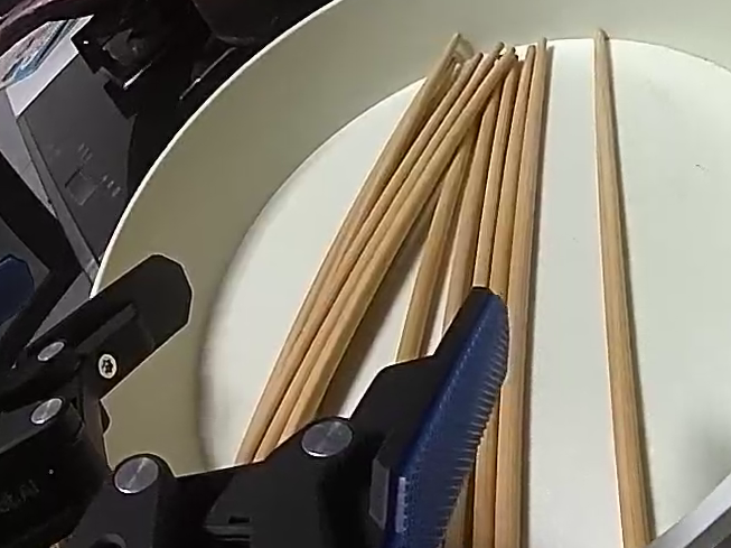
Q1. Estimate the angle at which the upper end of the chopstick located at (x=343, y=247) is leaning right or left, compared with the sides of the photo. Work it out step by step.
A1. Ends: upper (x=463, y=37); lower (x=245, y=465)
Result: Right by 27 degrees.

